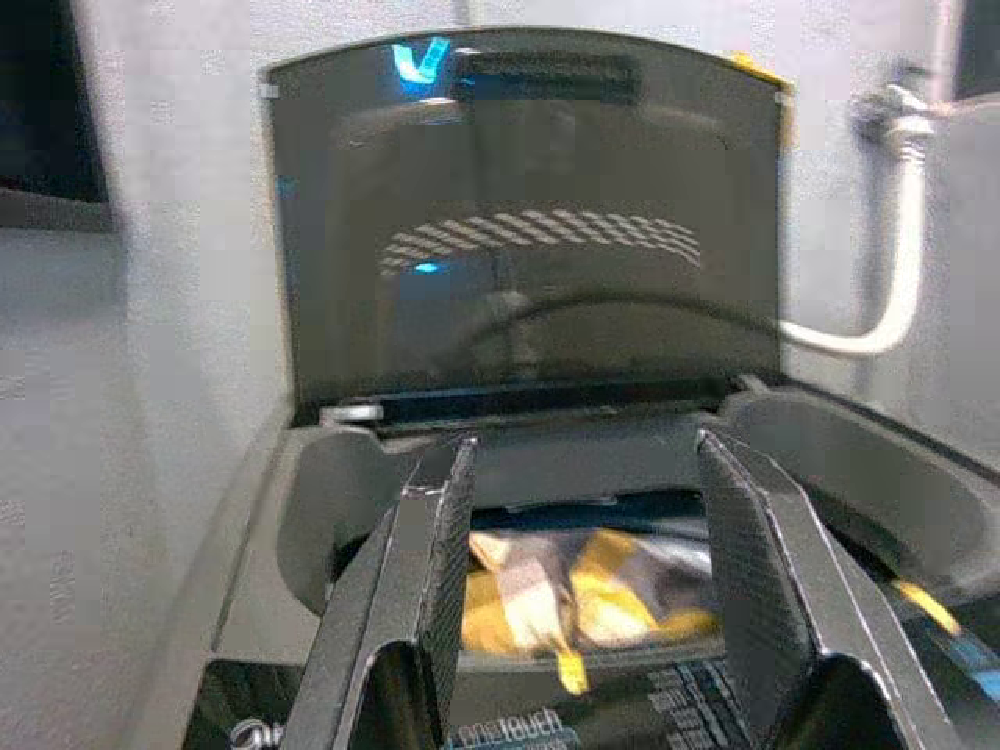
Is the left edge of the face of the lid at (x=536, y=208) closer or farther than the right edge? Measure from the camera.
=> closer
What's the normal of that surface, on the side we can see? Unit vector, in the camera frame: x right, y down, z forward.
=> x=0.22, y=0.26, z=-0.94
